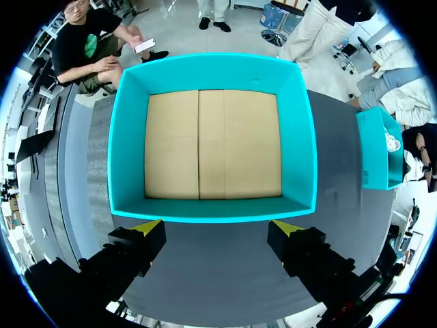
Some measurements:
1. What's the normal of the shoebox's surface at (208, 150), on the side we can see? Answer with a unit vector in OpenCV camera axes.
(0.02, -0.03, -1.00)
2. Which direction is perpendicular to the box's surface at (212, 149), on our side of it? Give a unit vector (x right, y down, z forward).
(0.02, -0.03, -1.00)
